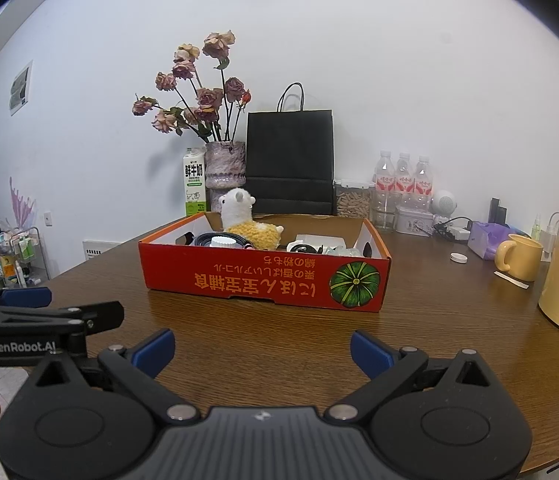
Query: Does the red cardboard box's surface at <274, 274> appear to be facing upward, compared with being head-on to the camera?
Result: no
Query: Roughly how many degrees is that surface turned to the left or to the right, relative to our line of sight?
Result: left by 12°
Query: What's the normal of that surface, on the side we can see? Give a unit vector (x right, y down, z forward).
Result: (-0.17, 0.33, -0.93)
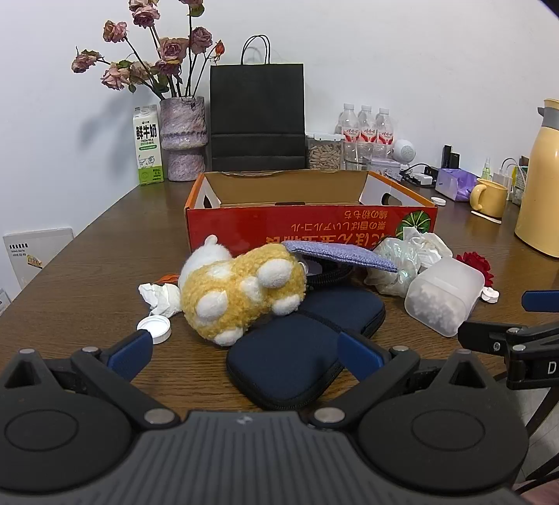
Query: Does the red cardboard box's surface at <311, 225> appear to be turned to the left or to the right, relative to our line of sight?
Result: right
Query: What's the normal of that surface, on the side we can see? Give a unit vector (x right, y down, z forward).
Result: (0.16, 0.49, -0.86)
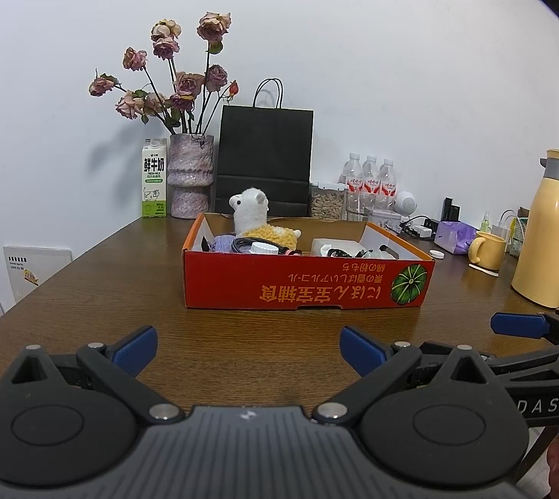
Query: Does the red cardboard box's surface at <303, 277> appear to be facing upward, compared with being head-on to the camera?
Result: no
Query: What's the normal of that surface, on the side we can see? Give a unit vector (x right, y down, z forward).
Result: (0.16, 0.36, -0.92)
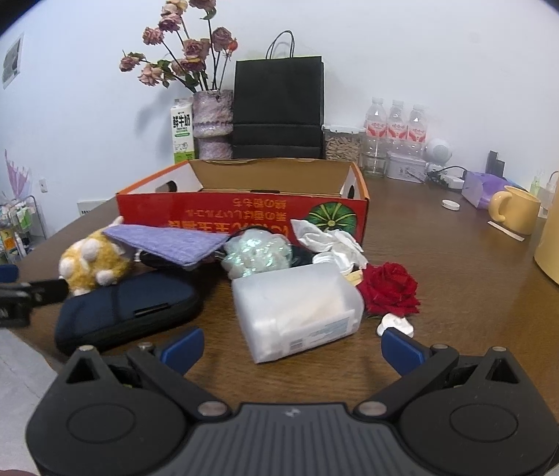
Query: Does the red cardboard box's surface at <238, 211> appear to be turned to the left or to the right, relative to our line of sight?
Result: left
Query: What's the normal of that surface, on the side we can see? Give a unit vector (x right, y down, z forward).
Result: (-0.16, 0.47, -0.87)
